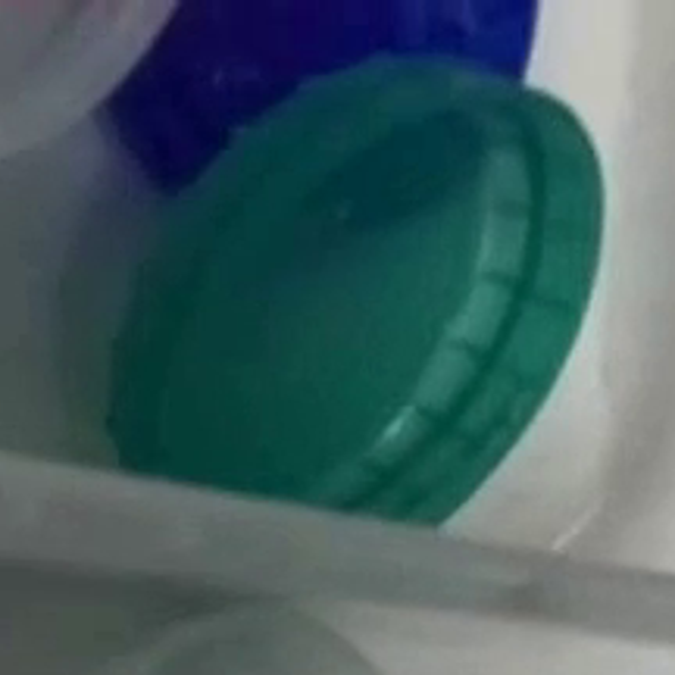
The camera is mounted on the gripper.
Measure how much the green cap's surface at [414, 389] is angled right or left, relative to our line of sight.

31° right

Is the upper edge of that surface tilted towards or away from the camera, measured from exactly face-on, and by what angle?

9° towards the camera

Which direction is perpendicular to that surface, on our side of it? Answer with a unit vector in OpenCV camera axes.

(0.49, 0.11, -0.86)

